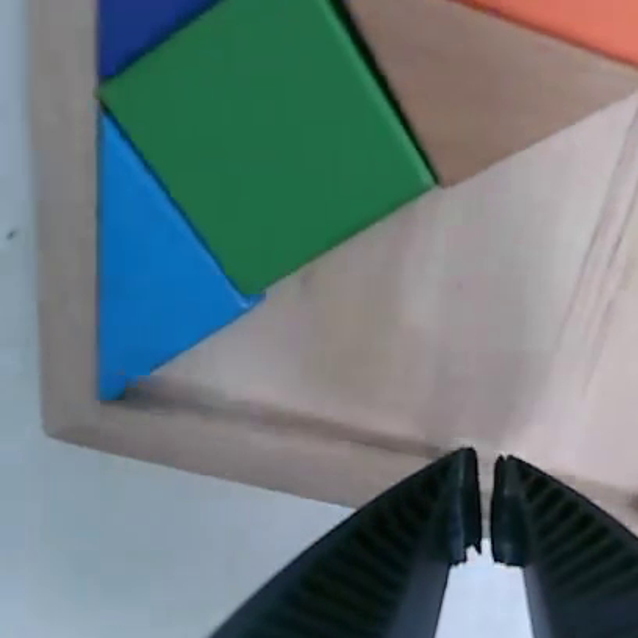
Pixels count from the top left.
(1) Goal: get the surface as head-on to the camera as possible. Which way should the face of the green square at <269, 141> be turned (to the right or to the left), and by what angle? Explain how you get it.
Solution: Normal (right, down, forward): (-0.29, 0.38, -0.88)
Result: Turn it 21 degrees right
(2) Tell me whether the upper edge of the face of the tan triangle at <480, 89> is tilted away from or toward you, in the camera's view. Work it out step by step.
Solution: Normal (right, down, forward): (-0.26, 0.44, -0.86)
Result: Toward
